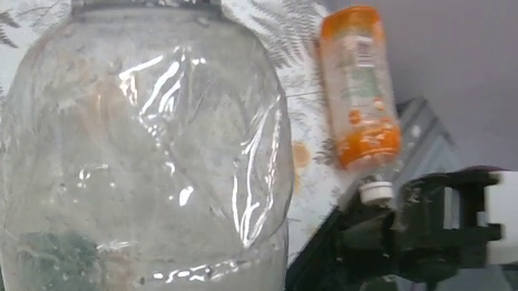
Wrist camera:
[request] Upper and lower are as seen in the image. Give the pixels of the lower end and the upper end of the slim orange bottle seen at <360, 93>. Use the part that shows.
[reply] <368, 171> and <351, 7>
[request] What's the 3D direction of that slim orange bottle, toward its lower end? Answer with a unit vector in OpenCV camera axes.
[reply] (0.09, 0.91, -0.39)
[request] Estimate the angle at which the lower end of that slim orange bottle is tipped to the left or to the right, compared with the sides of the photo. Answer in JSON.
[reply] {"direction": "right", "degrees": 6}
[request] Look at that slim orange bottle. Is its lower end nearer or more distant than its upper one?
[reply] Nearer
